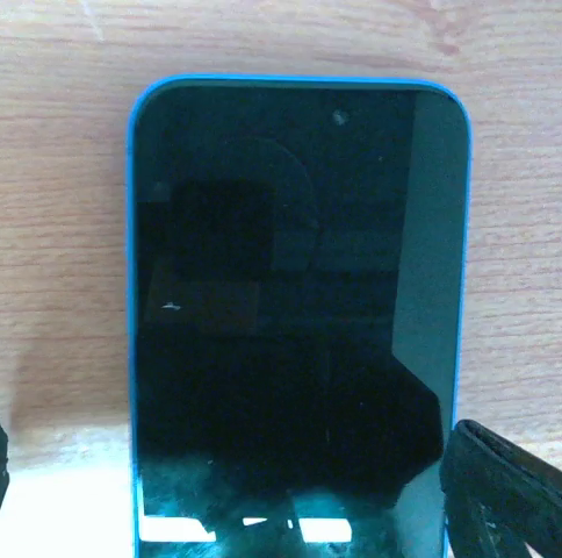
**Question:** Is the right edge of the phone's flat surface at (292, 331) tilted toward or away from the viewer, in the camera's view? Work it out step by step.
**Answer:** Normal (right, down, forward): (0.20, 0.12, -0.97)
Result: away

